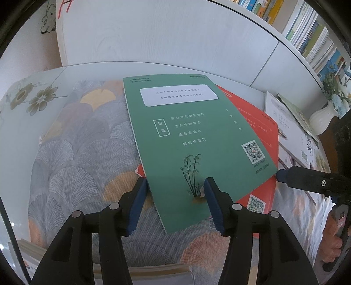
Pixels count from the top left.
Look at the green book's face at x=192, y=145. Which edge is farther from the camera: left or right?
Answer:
the right edge
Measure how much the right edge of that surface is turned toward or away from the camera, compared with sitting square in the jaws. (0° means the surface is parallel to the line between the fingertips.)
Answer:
away from the camera by 7 degrees
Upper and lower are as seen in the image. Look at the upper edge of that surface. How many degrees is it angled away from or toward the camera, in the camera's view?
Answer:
away from the camera by 32 degrees
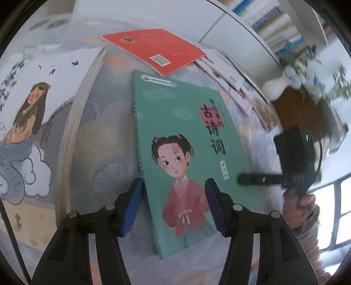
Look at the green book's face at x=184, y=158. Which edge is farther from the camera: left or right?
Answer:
the right edge
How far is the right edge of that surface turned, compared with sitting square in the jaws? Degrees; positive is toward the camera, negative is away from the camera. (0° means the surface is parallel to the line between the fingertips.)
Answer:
-27
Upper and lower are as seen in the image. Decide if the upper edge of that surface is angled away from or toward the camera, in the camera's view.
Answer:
away from the camera
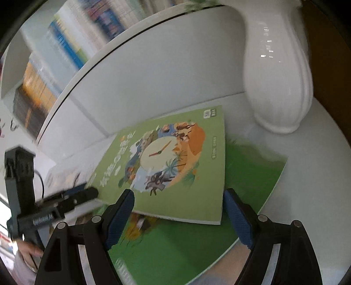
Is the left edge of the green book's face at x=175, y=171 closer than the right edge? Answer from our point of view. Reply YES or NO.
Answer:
NO
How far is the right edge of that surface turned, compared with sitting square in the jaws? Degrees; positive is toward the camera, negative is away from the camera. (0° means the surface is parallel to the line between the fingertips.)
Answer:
24
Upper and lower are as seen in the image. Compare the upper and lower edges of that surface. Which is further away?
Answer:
the upper edge
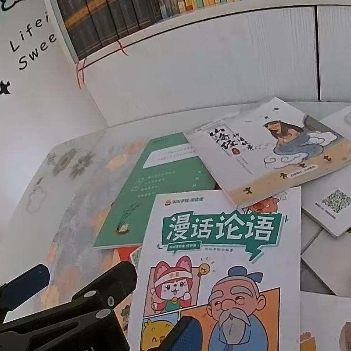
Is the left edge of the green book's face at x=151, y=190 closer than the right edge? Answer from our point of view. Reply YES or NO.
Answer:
NO
